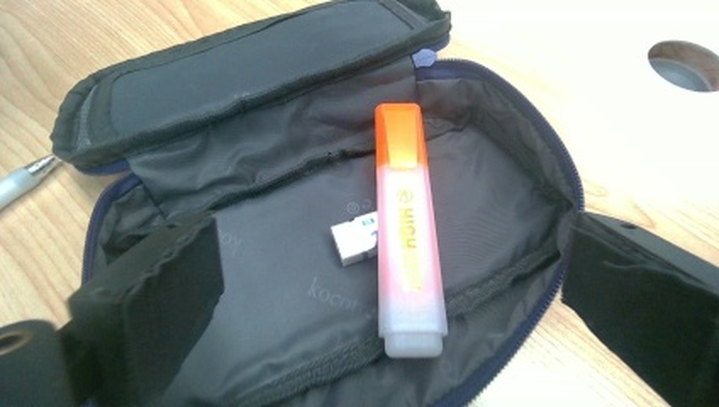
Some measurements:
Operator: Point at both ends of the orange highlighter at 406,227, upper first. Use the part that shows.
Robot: 400,102 and 411,357
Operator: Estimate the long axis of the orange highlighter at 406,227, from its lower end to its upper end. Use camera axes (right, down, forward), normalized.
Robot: [0.02, -0.86, 0.51]
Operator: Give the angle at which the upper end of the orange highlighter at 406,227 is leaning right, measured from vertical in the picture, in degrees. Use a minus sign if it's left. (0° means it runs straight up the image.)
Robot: -3
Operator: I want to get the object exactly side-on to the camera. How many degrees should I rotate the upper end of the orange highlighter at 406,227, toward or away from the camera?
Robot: turn it toward the camera by 30°
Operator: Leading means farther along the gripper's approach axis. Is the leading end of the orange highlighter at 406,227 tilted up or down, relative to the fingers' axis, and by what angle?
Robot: up by 41°
